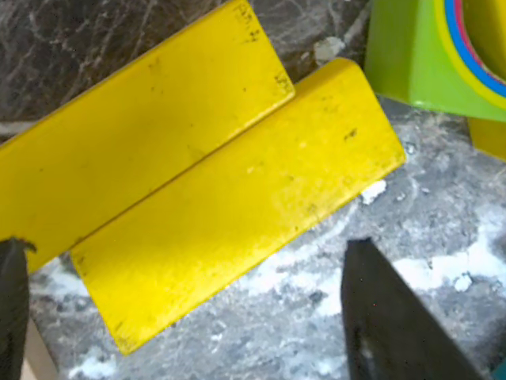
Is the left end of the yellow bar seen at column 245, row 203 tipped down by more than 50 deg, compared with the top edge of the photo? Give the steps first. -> Ends: left column 95, row 313; right column 384, row 101
Result: nope
